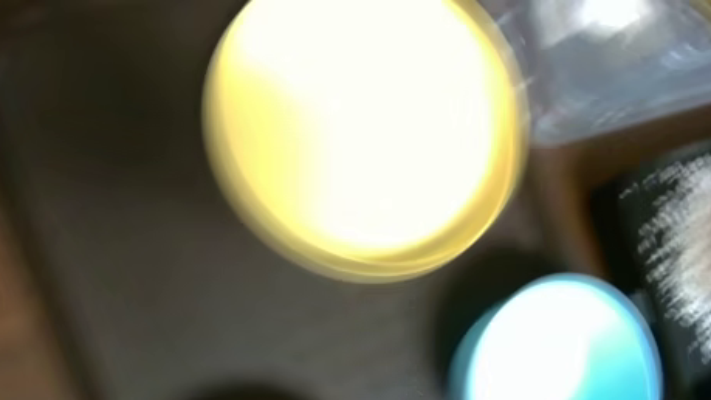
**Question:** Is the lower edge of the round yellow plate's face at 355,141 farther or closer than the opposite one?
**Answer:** Closer.

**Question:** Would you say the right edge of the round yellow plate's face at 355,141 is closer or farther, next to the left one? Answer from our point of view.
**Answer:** Farther.

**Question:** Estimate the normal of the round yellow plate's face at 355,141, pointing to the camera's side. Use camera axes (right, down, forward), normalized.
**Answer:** x=0.26, y=-0.23, z=-0.94

